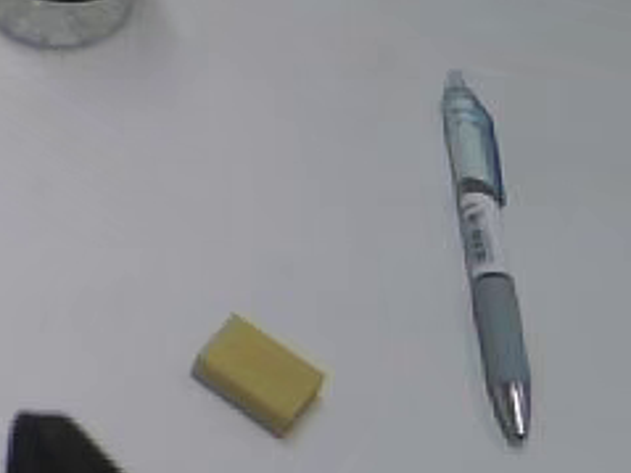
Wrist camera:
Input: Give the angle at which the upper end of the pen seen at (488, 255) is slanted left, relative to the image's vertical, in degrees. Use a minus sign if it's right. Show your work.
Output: Ends: upper (460, 71); lower (517, 445)
Result: 9
